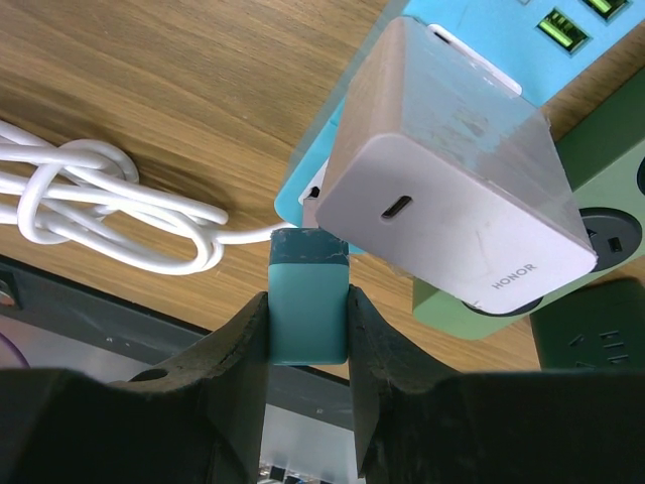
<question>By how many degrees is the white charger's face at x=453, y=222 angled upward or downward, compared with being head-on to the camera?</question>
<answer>Down by 42 degrees</answer>
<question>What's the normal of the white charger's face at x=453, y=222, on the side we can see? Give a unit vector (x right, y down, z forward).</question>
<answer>x=-0.23, y=0.70, z=-0.67</answer>
